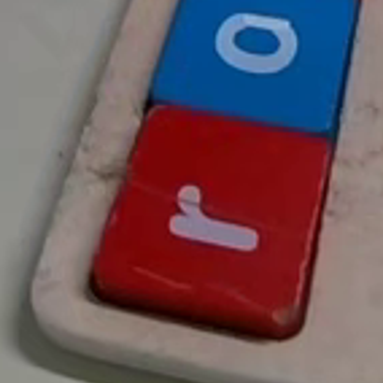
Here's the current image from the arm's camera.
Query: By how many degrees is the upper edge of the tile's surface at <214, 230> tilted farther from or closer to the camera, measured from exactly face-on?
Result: 25° farther
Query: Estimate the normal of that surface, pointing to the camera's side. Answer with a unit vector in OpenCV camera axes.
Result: [-0.01, -0.46, -0.89]
